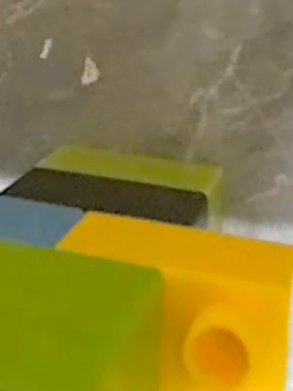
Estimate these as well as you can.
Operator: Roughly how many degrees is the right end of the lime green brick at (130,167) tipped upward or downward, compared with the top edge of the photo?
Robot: down by 9 deg
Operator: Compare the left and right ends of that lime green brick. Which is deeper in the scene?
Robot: left
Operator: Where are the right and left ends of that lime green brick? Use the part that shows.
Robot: (225,181) and (37,153)
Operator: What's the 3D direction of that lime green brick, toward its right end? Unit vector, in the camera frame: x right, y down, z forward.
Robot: x=0.96, y=0.13, z=-0.26
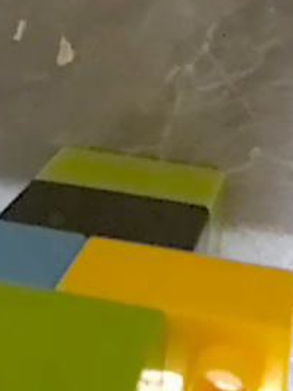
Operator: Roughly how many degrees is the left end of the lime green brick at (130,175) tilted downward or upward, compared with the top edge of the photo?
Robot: up by 9 deg
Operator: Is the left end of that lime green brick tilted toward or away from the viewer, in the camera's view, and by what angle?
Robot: away by 12 deg
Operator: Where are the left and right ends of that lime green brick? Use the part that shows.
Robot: (39,160) and (222,190)
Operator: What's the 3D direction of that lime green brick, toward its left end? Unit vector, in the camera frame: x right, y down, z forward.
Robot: x=-0.97, y=-0.15, z=0.19
